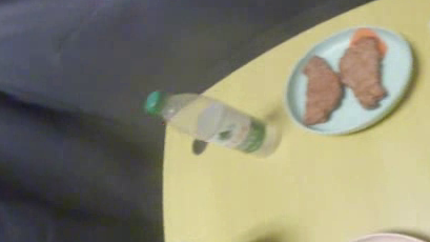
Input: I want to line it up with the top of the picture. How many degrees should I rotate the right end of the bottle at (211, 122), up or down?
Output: turn it up by 20 degrees
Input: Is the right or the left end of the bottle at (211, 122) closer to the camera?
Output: left
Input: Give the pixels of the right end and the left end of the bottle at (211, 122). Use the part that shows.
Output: (276, 146) and (146, 100)
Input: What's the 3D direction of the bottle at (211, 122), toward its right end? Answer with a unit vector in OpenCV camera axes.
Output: (0.81, 0.36, 0.46)
